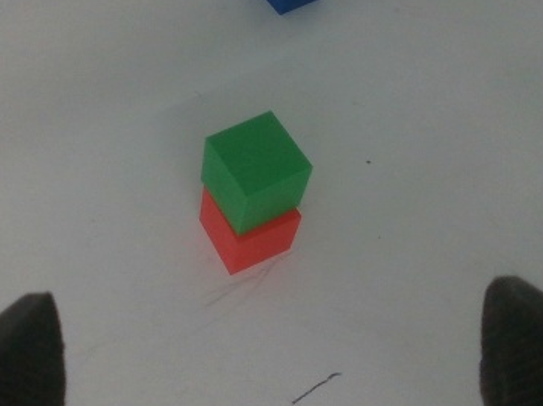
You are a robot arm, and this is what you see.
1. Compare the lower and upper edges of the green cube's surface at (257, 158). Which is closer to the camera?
Lower
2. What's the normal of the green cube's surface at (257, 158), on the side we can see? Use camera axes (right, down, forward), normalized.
x=0.10, y=-0.44, z=-0.89
